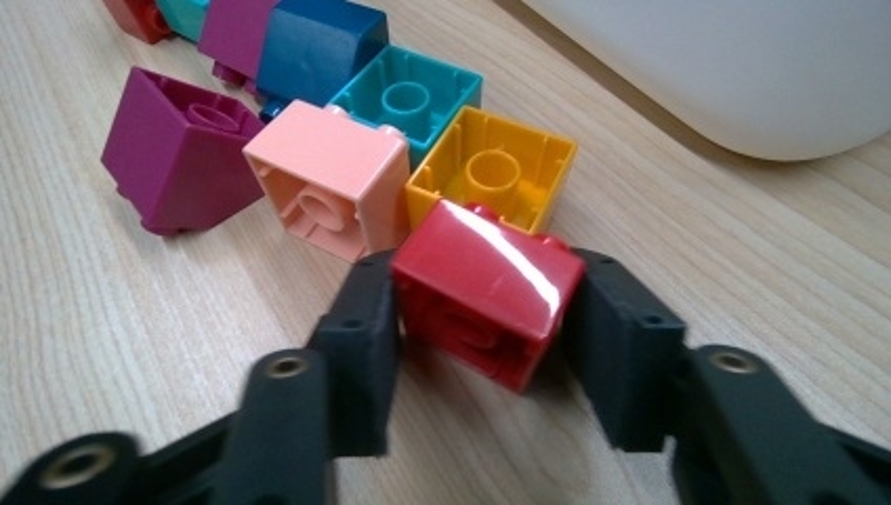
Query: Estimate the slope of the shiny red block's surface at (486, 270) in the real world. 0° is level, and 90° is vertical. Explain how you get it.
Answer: Normal (right, down, forward): [-0.03, -0.55, -0.83]
Up: [-0.01, -0.53, -0.85]
Result: 2 degrees.
